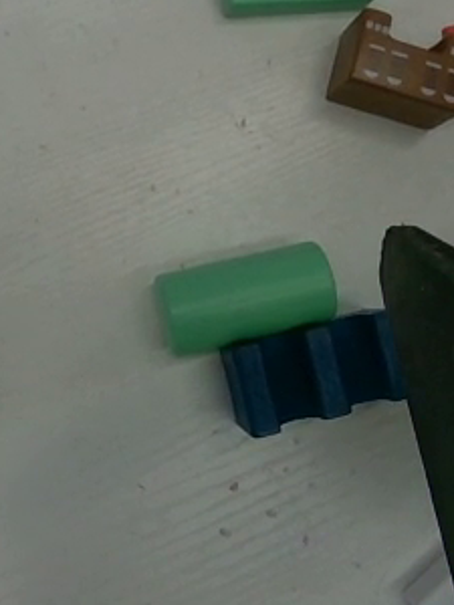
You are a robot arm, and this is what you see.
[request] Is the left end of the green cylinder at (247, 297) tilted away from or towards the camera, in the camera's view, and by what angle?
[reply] towards by 11 deg
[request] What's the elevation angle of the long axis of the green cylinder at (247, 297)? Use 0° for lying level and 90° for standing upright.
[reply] 1 deg
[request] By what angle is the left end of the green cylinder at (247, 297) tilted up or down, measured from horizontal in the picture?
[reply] down by 14 deg
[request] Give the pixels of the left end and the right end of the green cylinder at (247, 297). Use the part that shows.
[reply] (162, 319) and (332, 276)
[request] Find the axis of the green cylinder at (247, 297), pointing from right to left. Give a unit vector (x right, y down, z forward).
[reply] x=-0.96, y=0.24, z=-0.16
